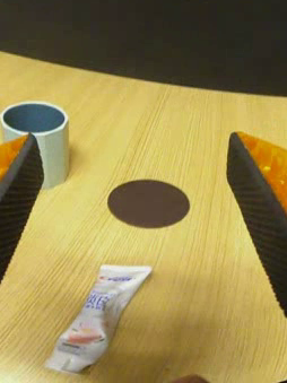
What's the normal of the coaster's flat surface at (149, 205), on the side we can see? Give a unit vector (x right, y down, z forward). (0.09, -0.65, -0.75)
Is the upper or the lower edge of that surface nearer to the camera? lower
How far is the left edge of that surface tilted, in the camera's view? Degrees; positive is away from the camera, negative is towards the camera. -7
